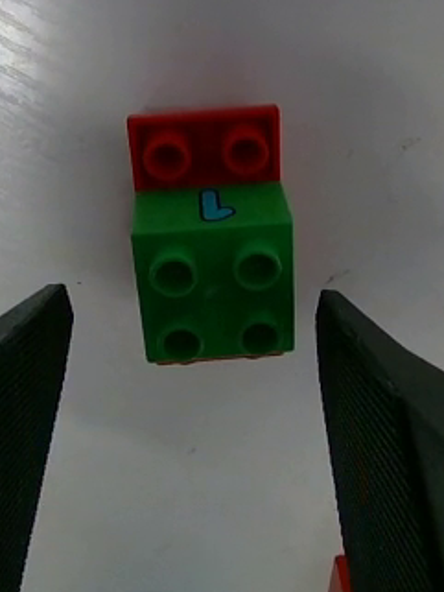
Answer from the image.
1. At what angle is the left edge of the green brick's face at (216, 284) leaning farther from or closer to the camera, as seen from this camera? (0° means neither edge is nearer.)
closer to the camera by 4°
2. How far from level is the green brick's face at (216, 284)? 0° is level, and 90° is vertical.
3°
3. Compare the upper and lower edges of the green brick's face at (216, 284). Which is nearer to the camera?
the upper edge
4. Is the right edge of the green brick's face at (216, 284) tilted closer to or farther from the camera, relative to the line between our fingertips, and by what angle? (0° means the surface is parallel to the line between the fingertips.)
farther from the camera by 4°
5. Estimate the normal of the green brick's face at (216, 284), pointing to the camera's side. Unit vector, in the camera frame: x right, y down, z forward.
x=0.06, y=0.51, z=-0.86
